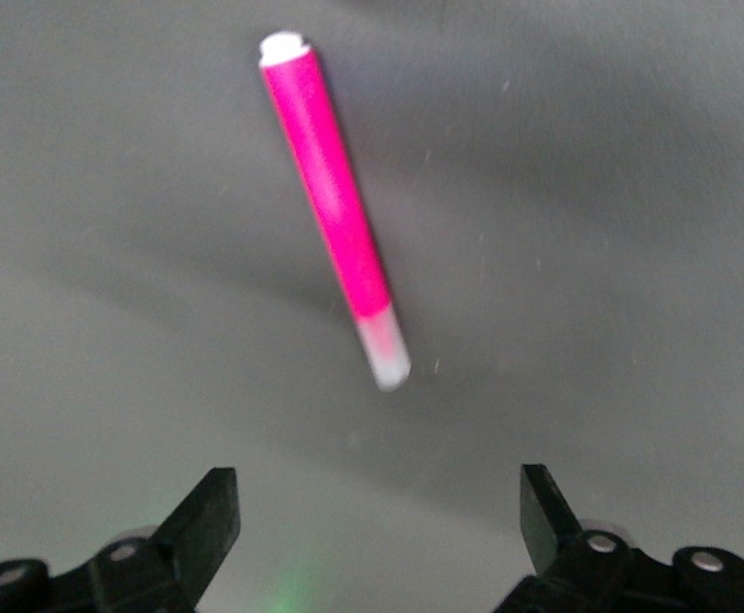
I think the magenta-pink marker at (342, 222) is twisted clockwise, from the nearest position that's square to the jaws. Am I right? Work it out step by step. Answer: Ends: lower (398, 387); upper (277, 32)
Axis, upper to lower (right, down, forward): x=0.27, y=0.80, z=0.54
Fingers: x=0.08, y=-0.08, z=0.99
Result: no
